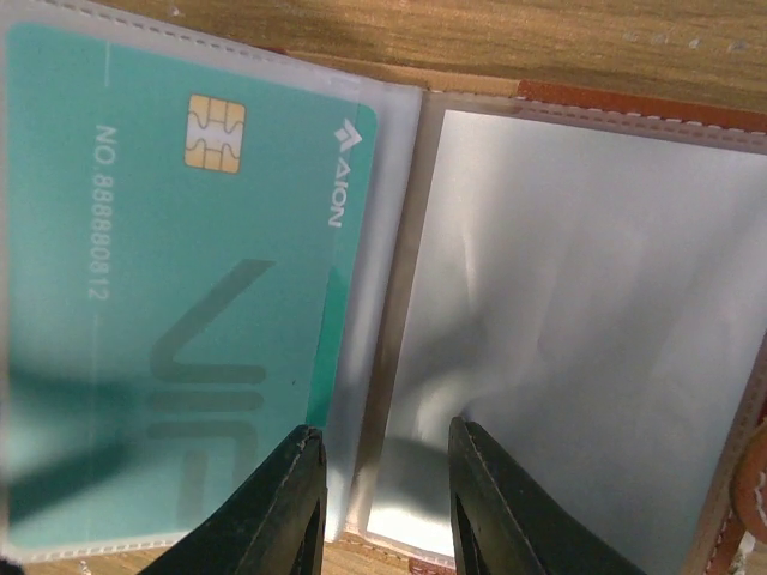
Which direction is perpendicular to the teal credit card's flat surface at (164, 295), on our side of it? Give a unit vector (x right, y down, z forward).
x=0.36, y=0.29, z=-0.89
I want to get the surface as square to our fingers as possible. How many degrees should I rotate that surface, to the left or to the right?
Turn it left by 22 degrees
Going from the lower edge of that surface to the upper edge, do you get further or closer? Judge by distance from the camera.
Closer
